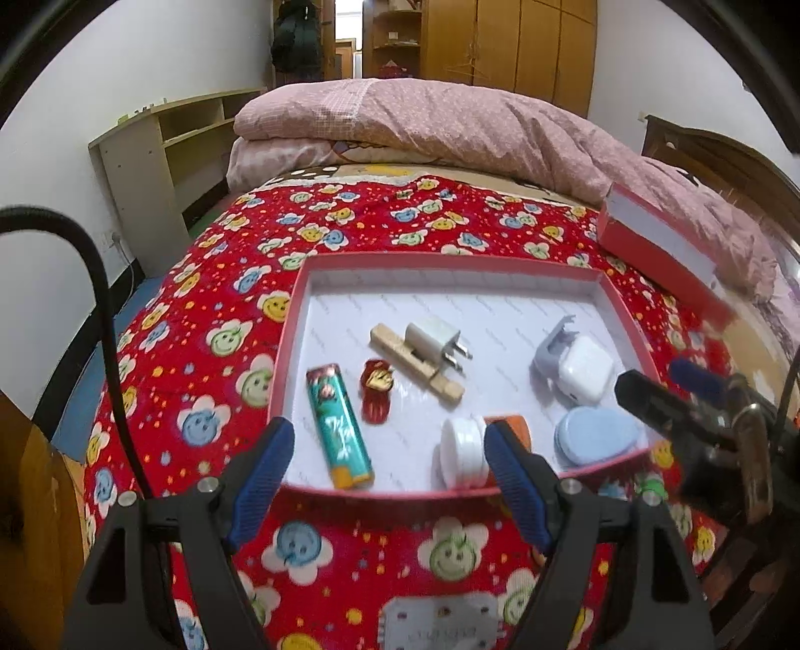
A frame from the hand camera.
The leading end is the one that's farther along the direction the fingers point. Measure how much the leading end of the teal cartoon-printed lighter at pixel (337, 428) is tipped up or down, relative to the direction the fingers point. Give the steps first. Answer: Ends: upper (319, 366); lower (356, 489)
Axis, lower to upper (right, down, forward): x=-0.35, y=-0.75, z=0.56
Fingers: x=-0.05, y=-0.21, z=0.98
Result: up by 40 degrees
